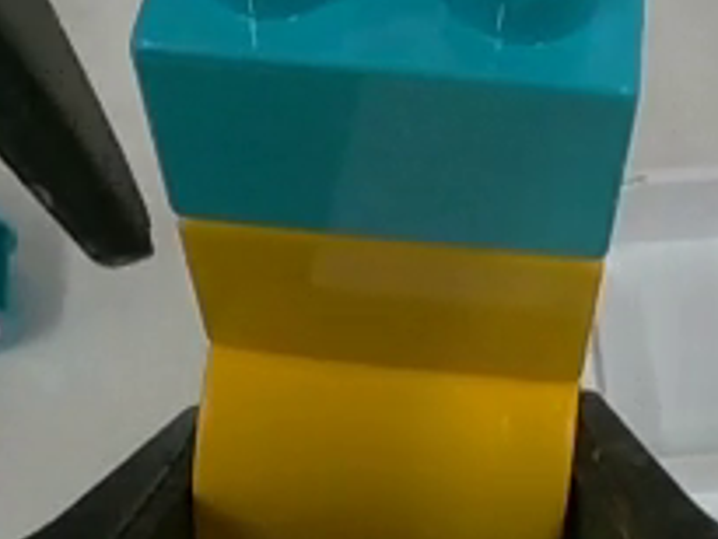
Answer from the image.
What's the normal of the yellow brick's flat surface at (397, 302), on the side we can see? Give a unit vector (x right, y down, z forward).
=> [-0.14, 0.83, -0.54]
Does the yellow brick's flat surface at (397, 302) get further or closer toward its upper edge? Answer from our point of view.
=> Closer.
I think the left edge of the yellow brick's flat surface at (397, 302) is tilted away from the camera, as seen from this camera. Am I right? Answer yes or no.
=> Yes.
